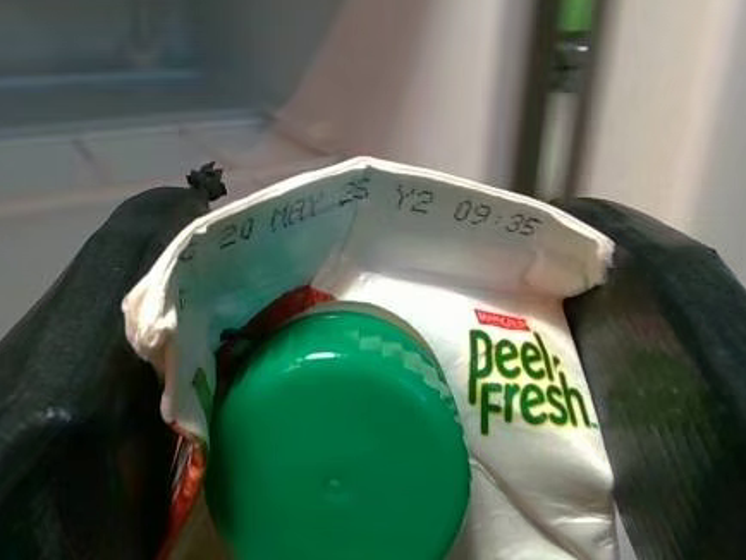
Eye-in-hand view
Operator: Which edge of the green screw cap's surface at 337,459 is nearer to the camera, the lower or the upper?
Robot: upper
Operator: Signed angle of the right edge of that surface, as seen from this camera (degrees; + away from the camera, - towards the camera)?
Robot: 3
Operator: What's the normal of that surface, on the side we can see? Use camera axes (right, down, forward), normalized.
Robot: x=0.11, y=0.19, z=-0.98
